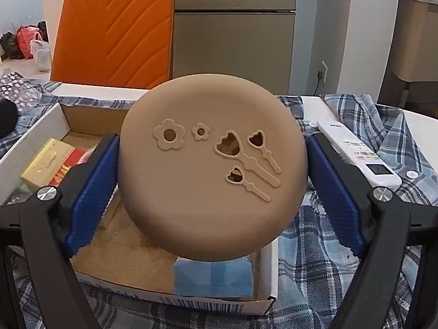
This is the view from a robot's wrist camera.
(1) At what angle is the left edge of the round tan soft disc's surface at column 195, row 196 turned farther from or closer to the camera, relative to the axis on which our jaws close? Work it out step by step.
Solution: Normal (right, down, forward): [0.02, -0.14, -0.99]
Line between the fingertips: [1.00, 0.00, 0.02]
Result: 0 degrees.
